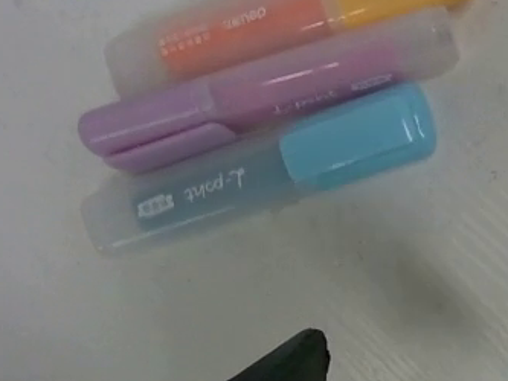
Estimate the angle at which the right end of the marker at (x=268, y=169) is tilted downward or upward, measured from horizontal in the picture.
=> Upward by 19 degrees
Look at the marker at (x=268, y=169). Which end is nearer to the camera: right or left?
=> The right end
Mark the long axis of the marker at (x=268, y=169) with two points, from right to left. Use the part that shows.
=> (x=430, y=113) and (x=88, y=232)
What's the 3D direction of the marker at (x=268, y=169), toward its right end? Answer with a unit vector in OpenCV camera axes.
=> (0.84, -0.31, -0.45)
